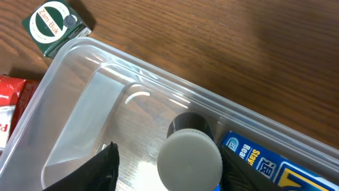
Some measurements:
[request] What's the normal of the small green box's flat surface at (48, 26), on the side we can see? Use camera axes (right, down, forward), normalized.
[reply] [-0.18, -0.12, -0.98]
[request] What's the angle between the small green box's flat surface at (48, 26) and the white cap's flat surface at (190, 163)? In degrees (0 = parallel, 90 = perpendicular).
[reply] 2°
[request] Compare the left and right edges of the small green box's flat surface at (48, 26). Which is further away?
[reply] the left edge
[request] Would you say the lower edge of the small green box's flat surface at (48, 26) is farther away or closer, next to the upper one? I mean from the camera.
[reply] closer
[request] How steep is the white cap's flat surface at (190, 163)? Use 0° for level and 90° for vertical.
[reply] 3°
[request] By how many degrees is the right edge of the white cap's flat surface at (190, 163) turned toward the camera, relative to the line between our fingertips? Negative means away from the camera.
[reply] 11
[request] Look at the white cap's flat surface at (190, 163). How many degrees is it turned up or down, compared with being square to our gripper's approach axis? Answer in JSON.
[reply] {"direction": "up", "degrees": 30}
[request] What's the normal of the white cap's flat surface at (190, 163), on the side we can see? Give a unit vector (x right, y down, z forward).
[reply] [-0.19, -0.09, -0.98]
